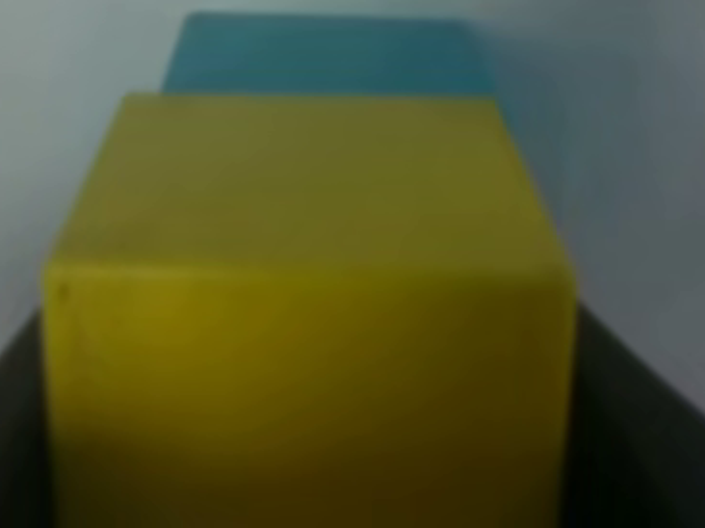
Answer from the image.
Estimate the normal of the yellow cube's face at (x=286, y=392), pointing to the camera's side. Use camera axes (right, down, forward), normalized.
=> [0.05, 0.40, -0.92]
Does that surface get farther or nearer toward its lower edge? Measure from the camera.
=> farther
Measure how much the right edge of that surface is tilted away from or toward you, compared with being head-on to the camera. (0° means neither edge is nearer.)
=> 0 degrees
